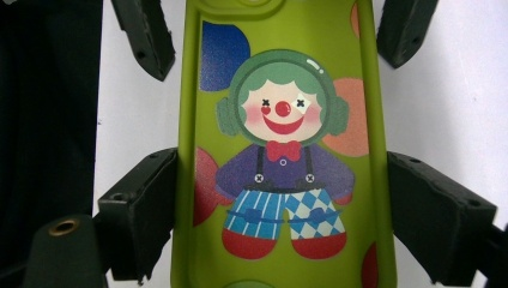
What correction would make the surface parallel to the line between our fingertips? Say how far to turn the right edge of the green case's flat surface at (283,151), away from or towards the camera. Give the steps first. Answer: Normal (right, down, forward): x=-0.02, y=-0.16, z=-0.99
Line between the fingertips: x=1.00, y=0.01, z=0.01
Result: turn it away from the camera by 2°
